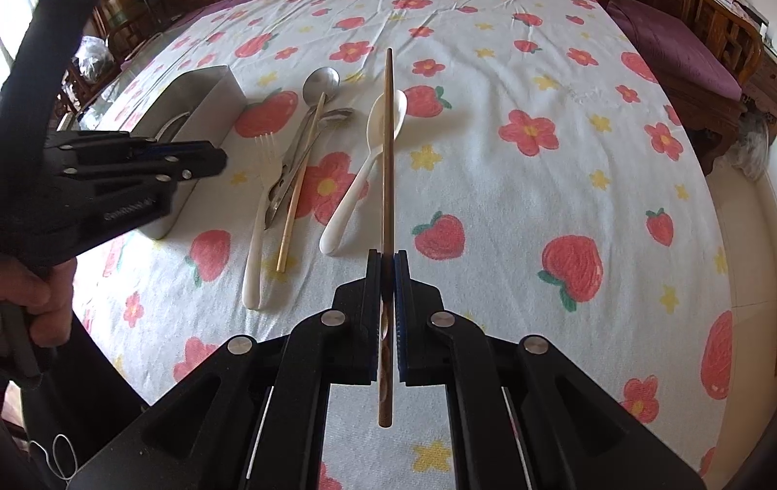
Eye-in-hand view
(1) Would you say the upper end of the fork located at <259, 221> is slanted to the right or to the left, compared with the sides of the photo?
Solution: right
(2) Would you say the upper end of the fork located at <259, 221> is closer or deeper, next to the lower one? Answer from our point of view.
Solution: deeper
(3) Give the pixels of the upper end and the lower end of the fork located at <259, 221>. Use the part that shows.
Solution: <276, 134> and <249, 309>
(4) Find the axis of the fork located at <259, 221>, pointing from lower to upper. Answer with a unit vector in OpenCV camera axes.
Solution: [-0.08, -0.90, 0.42]
